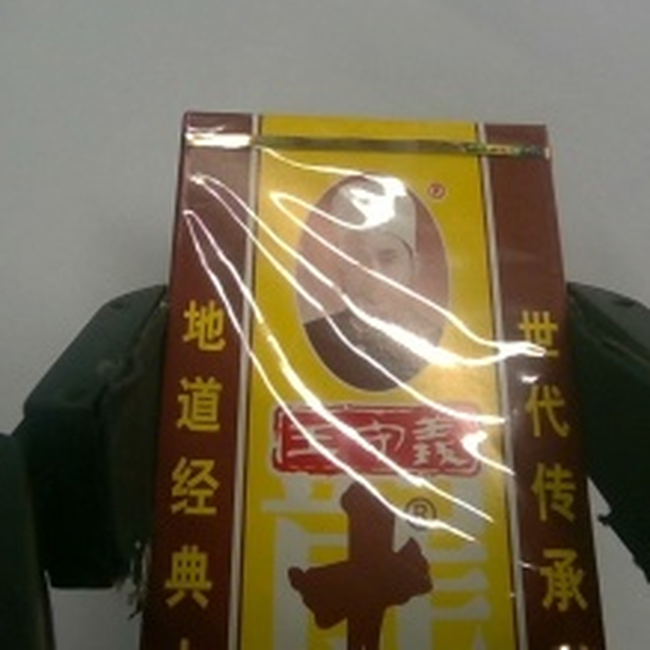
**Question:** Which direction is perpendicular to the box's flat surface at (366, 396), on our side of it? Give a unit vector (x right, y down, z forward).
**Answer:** [0.04, -0.28, -0.96]

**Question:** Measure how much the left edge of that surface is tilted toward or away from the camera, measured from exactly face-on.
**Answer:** 6 degrees toward.

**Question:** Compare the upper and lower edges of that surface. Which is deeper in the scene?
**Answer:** Upper.

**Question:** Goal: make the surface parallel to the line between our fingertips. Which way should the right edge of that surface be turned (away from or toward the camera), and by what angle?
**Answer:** Turn it 1 degree toward the camera.

